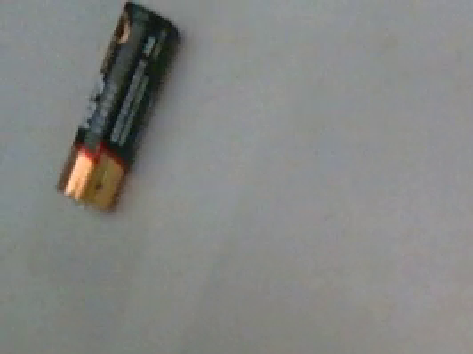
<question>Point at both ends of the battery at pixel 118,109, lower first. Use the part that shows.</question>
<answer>82,202 and 156,13</answer>
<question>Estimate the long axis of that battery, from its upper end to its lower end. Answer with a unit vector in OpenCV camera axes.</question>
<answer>x=-0.41, y=0.91, z=0.00</answer>
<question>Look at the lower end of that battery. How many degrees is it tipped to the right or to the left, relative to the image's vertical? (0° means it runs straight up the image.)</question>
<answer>left by 21°</answer>
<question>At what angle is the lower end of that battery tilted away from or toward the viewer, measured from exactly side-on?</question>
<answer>toward by 1°</answer>
